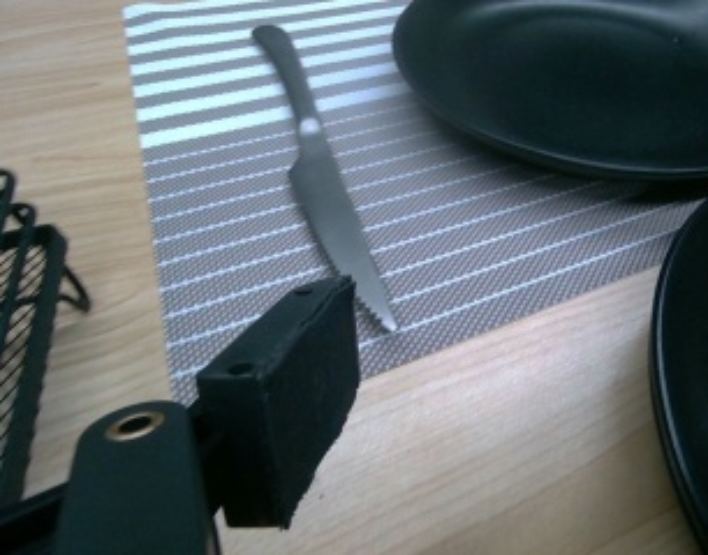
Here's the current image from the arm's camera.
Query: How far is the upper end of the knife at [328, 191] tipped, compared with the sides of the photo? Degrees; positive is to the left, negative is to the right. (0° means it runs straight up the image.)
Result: 18
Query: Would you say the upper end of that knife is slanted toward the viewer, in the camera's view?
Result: No
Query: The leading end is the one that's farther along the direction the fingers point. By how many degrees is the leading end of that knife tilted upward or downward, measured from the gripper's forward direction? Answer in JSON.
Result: {"direction": "up", "degrees": 34}
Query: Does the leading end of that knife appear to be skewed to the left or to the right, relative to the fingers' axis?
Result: Left
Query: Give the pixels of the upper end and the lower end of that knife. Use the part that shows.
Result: [272, 23] and [376, 336]
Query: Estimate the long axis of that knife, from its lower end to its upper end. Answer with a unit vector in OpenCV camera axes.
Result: x=-0.23, y=-0.72, z=0.65
